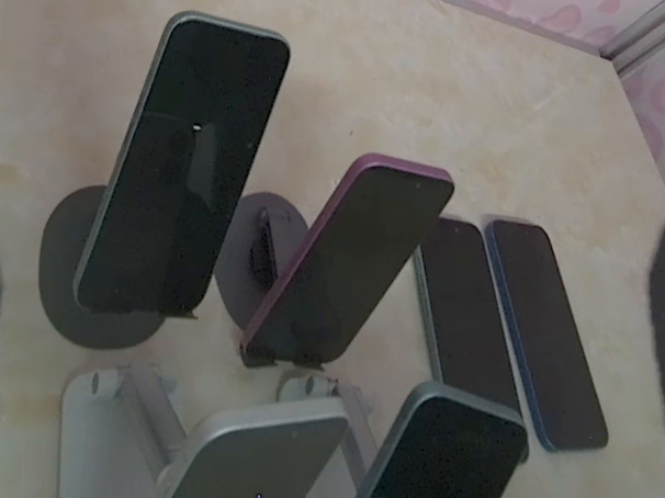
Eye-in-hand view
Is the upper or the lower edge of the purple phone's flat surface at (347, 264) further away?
Lower.
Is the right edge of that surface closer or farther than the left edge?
Farther.
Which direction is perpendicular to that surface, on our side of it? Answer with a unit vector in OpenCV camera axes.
x=0.28, y=0.77, z=-0.57
